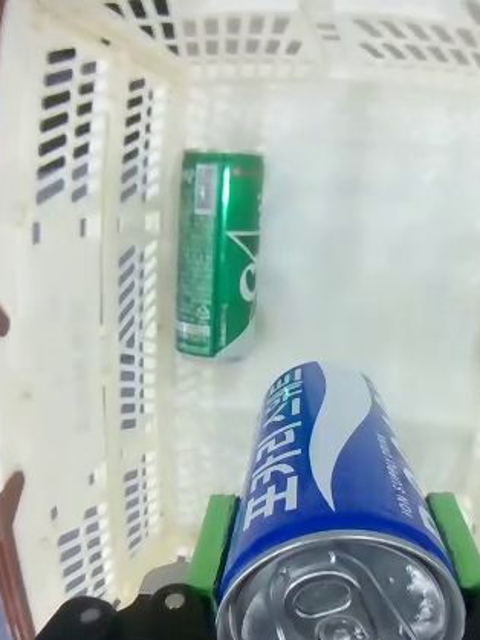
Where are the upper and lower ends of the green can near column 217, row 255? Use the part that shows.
column 226, row 151 and column 210, row 358
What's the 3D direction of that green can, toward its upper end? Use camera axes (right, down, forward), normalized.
x=0.07, y=-0.97, z=-0.23
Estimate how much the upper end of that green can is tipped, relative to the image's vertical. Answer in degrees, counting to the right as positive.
4
